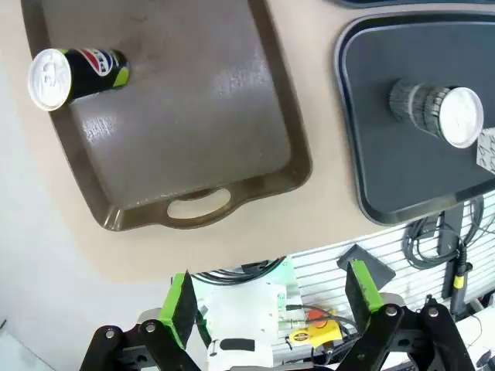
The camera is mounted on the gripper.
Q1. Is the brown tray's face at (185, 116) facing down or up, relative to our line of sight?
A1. Down

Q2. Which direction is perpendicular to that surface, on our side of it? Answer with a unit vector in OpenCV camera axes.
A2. (-0.03, 0.40, -0.92)

